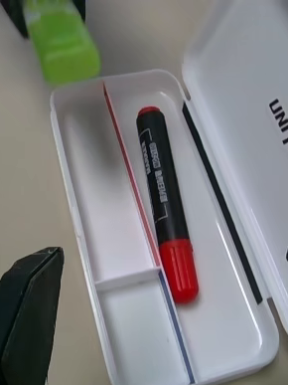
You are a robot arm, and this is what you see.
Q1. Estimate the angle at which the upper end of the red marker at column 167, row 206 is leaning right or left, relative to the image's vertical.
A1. 11° left.

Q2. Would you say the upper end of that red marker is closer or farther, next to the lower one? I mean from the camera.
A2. Farther.

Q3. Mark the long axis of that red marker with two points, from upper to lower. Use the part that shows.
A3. column 148, row 106 and column 185, row 303

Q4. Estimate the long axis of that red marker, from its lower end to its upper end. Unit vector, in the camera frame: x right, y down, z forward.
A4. x=-0.15, y=-0.87, z=0.47

